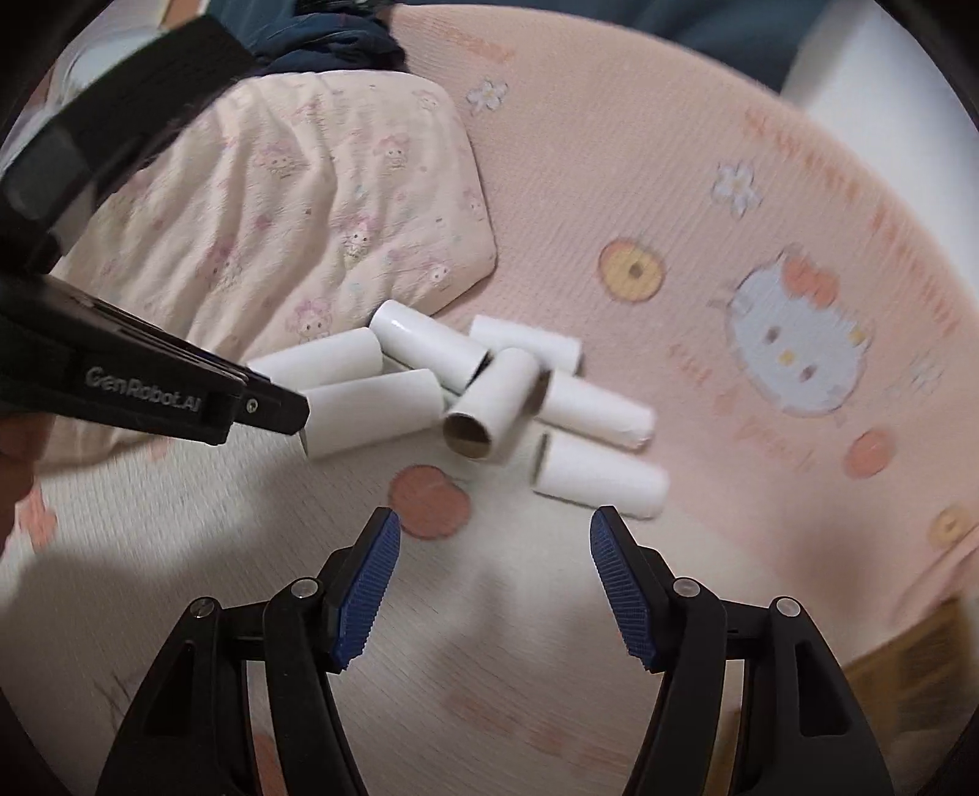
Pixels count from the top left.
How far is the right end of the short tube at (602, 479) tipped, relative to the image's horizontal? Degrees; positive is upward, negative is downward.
-18

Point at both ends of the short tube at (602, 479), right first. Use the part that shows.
(666, 499) and (539, 458)

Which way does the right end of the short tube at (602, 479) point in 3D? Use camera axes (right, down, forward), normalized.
[0.94, 0.33, 0.04]

